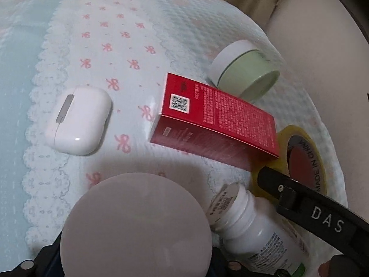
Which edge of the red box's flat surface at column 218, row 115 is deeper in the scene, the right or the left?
the right edge

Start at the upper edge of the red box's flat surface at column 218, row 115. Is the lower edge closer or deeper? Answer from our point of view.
closer

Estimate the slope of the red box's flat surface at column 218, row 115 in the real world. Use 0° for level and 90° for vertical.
2 degrees

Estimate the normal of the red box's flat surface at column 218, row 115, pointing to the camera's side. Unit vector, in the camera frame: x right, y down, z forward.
x=0.36, y=-0.45, z=-0.82

